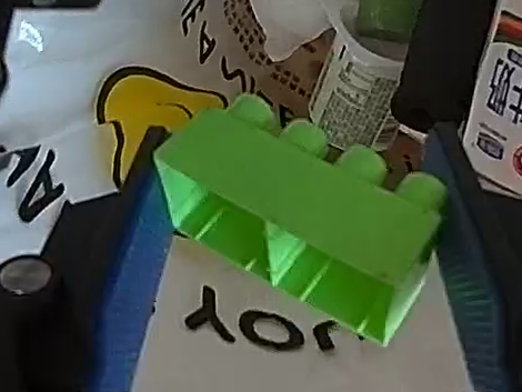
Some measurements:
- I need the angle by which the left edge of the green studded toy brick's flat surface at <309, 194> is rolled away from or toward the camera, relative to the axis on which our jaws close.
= away from the camera by 4°
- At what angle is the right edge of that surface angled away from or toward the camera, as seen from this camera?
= toward the camera by 3°
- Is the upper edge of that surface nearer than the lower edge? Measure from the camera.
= nope
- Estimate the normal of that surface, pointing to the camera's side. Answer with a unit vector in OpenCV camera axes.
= x=-0.10, y=-0.47, z=-0.88
